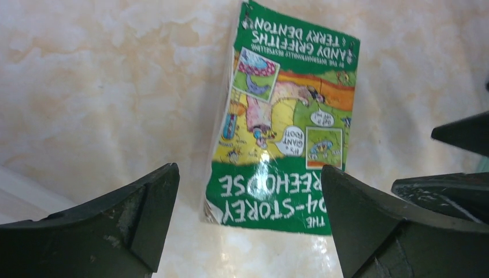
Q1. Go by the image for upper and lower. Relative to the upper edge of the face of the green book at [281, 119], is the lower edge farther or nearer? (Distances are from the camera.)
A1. Nearer.

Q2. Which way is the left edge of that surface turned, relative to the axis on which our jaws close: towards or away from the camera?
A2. Towards the camera.

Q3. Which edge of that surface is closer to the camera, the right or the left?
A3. The left edge.

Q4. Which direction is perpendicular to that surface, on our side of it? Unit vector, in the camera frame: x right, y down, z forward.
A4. [0.26, -0.07, -0.96]

